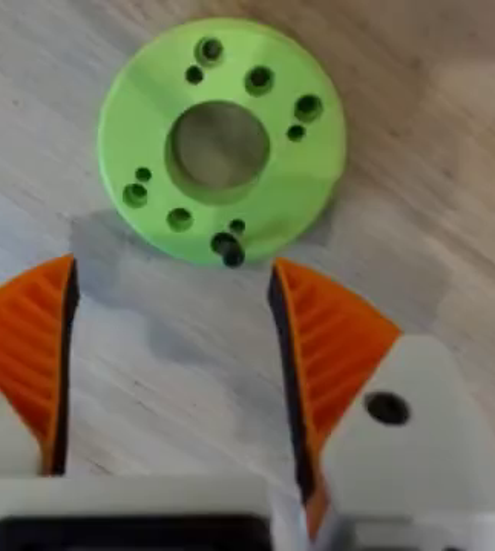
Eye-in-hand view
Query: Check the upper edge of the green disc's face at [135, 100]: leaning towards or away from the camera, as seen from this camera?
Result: Towards.
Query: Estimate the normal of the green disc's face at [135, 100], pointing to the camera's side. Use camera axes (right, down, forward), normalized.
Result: [0.01, 0.47, -0.88]
